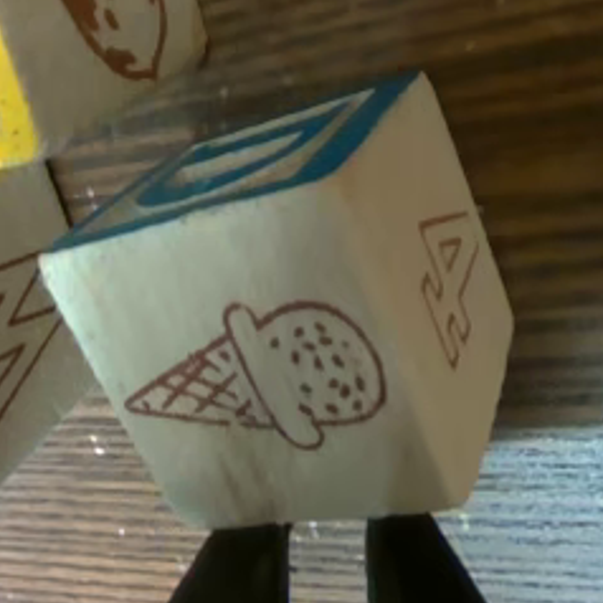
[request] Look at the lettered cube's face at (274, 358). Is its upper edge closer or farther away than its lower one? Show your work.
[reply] Normal (right, down, forward): [-0.30, 0.51, -0.81]
Result: closer
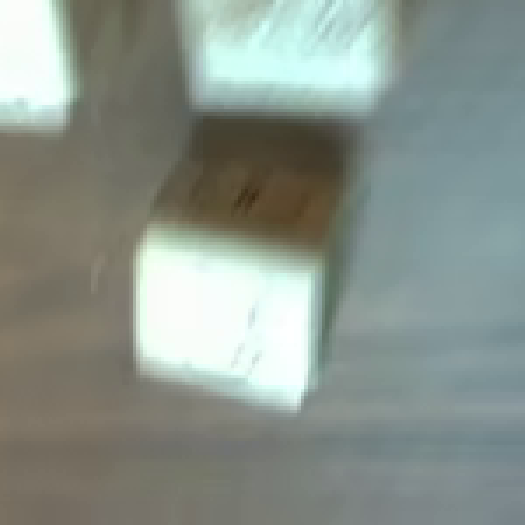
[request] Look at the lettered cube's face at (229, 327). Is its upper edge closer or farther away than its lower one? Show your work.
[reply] Normal (right, down, forward): [-0.23, 0.59, -0.77]
Result: closer
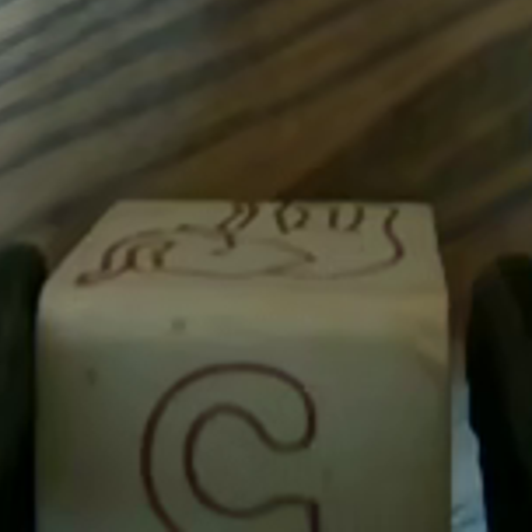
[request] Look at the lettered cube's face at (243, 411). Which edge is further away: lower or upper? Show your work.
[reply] Normal (right, down, forward): [-0.07, 0.27, -0.96]
Result: the lower edge
